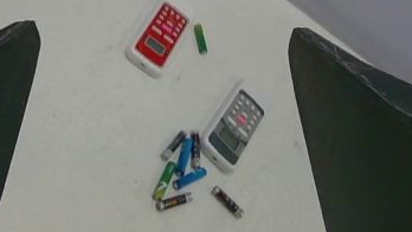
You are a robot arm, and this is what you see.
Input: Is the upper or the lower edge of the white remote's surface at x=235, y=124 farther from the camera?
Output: Upper
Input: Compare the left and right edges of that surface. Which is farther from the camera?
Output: Right
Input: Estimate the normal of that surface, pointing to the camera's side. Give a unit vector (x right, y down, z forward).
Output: [0.54, -0.36, -0.76]
